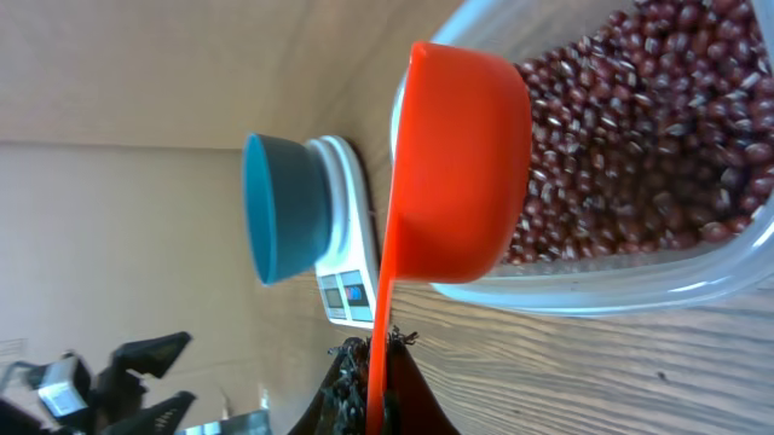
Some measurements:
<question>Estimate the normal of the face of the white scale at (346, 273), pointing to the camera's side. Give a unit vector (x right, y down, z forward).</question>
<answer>x=-0.86, y=0.18, z=-0.49</answer>
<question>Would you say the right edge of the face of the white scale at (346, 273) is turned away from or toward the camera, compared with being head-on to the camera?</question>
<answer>Toward</answer>
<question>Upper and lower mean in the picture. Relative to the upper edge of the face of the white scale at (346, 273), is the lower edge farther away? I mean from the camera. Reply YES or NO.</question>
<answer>YES</answer>
